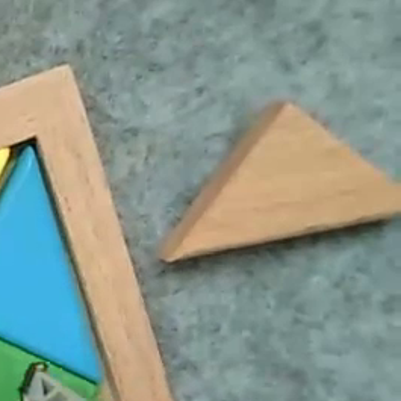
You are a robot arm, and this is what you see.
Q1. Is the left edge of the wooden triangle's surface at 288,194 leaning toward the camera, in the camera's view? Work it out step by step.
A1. Normal (right, down, forward): x=0.37, y=0.09, z=-0.92
Result: yes

